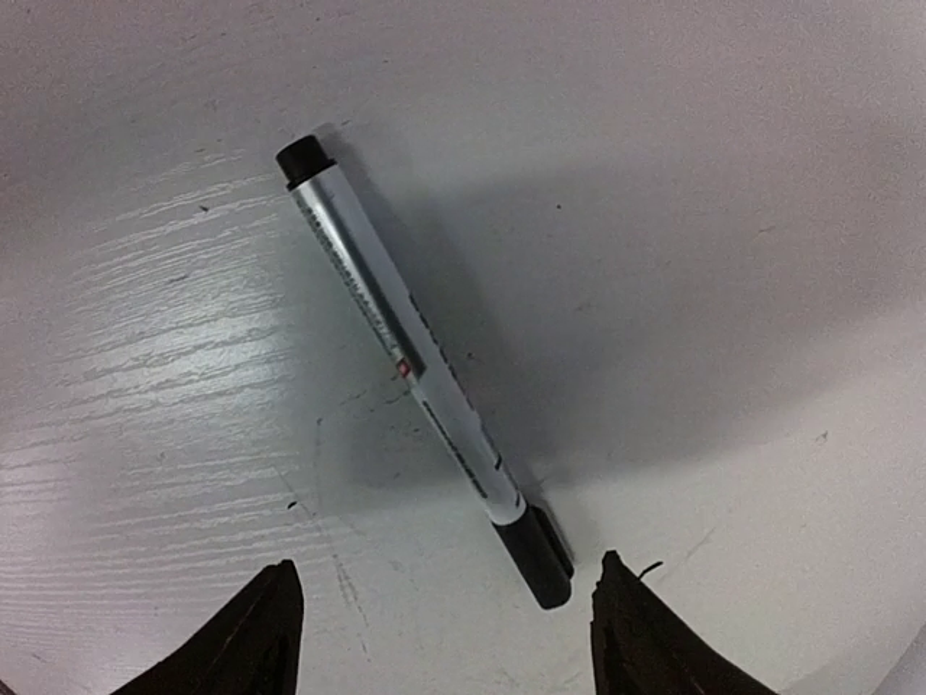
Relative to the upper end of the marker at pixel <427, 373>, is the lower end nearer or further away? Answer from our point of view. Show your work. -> Ends: lower <566, 601>; upper <294, 142>
Axis, upper to lower (right, down, forward): x=0.45, y=0.82, z=0.36
Result: Further away.
